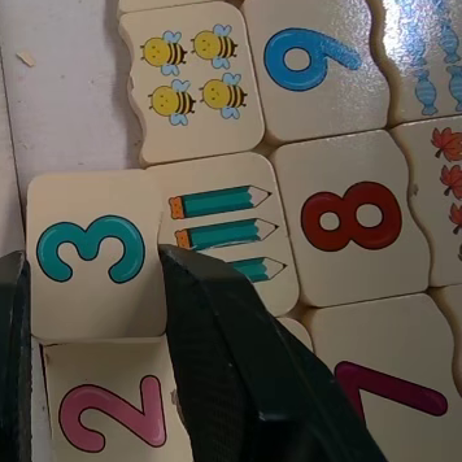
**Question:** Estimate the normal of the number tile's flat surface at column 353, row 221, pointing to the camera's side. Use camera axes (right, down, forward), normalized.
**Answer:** [0.29, -0.10, -0.95]

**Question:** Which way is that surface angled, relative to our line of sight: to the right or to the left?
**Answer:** Right.

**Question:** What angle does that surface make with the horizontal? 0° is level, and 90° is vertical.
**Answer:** 3°.

